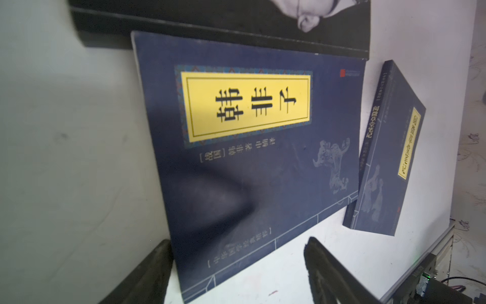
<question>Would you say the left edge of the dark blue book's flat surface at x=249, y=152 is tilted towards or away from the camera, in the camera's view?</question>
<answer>towards</answer>
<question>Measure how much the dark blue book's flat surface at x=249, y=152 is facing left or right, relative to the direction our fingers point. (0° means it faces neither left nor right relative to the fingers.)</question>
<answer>right by 31 degrees</answer>
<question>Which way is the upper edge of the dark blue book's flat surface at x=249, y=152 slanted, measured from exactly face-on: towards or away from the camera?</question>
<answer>towards</answer>
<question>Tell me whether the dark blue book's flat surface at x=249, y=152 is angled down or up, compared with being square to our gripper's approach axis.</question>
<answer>up</answer>
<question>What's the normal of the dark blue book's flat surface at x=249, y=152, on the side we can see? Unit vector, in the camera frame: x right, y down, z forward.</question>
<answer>[0.52, 0.15, -0.84]</answer>
